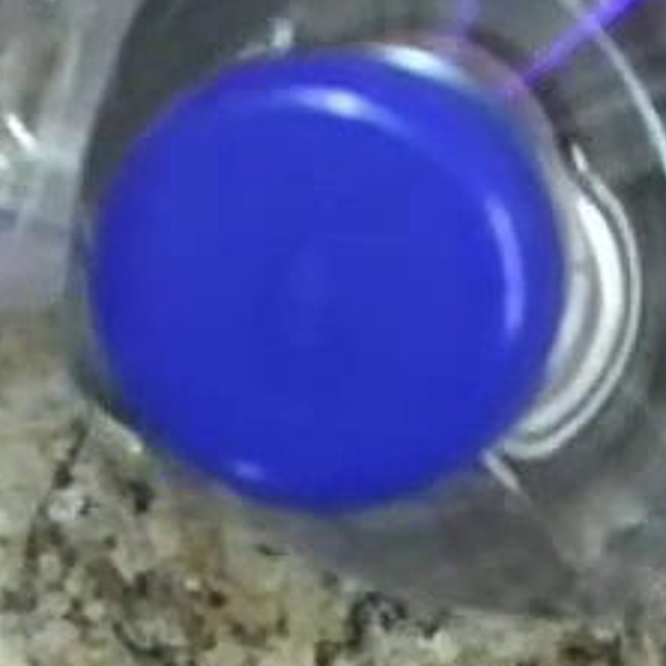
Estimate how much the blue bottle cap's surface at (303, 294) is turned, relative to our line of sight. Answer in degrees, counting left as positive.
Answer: 11
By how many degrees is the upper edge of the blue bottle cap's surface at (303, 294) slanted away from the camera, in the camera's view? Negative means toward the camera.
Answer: -4
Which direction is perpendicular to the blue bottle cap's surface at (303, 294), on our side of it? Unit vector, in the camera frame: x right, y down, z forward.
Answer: x=-0.17, y=0.09, z=-0.98
